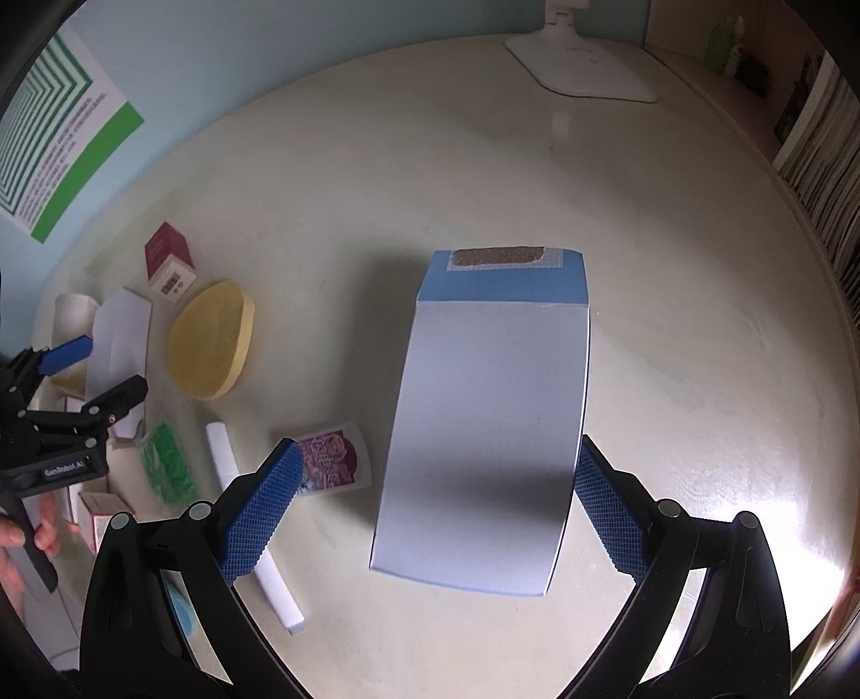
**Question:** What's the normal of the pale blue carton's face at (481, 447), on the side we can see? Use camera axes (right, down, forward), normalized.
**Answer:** [-0.24, -0.25, -0.94]

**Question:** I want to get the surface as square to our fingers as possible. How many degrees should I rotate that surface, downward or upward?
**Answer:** Turn it downward by 30°.

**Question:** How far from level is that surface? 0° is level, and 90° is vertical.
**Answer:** 5°.

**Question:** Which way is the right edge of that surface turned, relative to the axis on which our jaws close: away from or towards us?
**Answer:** Towards us.

